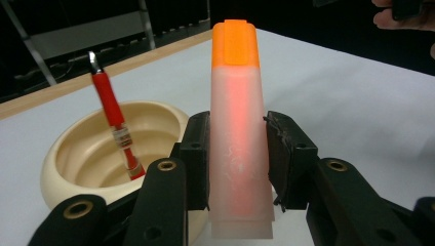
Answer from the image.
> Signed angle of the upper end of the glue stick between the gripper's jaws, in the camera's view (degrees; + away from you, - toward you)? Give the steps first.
Ends: upper (234,20); lower (241,238)
Axis, lower to upper (right, down, forward): x=0.00, y=-0.94, z=0.35
Result: 24
